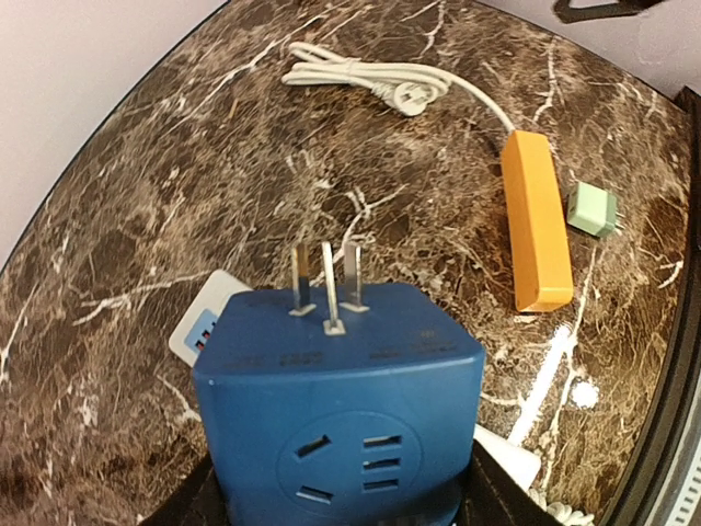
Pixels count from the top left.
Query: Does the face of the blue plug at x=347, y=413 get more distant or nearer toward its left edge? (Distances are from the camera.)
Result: nearer
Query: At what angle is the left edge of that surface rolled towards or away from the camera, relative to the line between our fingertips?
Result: towards by 7°
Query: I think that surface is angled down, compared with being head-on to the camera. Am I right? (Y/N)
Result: Y
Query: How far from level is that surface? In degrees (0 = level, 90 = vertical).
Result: 33°
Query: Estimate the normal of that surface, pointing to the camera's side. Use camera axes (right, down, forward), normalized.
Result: (0.13, 0.21, -0.97)
